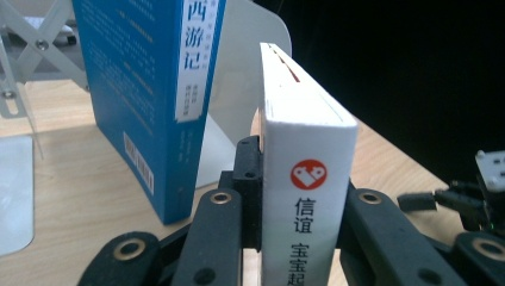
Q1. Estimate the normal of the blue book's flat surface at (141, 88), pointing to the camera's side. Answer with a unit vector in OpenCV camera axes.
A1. (-0.72, 0.29, -0.63)

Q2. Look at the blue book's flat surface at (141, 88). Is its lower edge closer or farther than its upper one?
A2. farther

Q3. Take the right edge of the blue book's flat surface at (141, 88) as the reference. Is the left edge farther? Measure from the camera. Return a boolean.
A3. true

